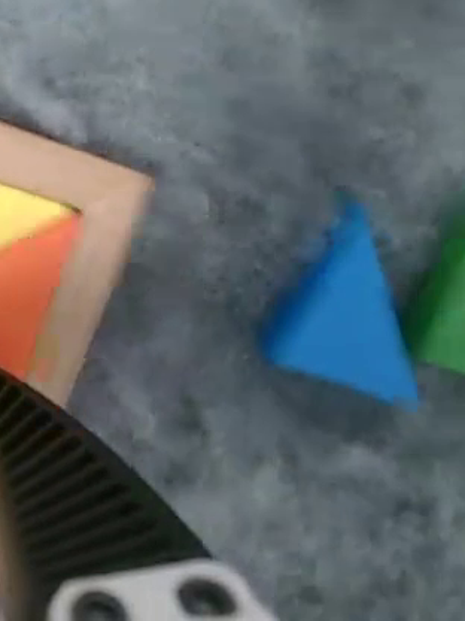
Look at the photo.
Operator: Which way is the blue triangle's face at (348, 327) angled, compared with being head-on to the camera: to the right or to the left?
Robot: to the right
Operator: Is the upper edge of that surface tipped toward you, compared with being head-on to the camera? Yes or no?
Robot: yes
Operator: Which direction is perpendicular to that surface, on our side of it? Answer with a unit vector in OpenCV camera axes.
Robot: (0.36, 0.34, -0.87)
